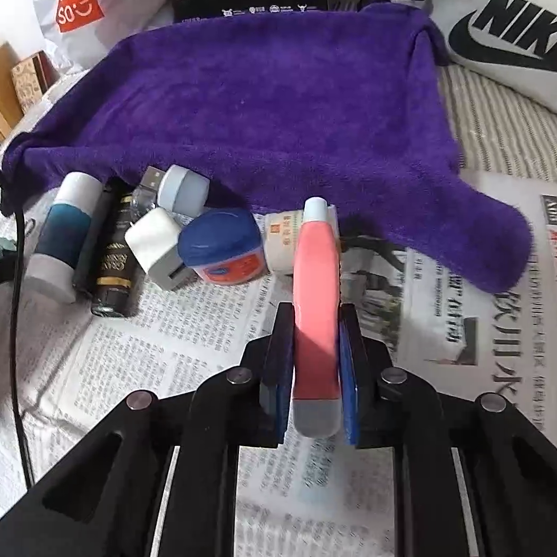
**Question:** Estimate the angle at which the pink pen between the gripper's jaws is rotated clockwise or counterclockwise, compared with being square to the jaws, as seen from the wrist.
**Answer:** 1° counterclockwise

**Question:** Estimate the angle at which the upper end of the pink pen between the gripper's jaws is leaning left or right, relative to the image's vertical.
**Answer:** 1° left

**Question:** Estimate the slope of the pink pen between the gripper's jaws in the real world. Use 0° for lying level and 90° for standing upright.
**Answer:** 11°

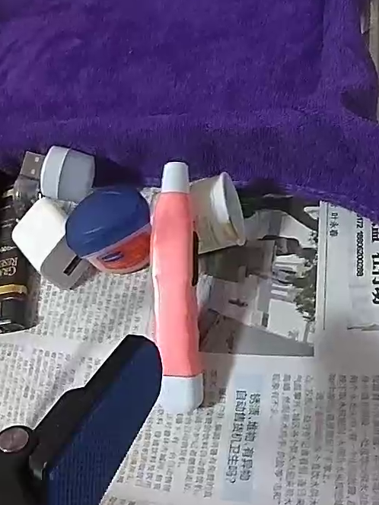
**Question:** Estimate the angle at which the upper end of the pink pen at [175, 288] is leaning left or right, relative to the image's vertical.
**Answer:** 3° left

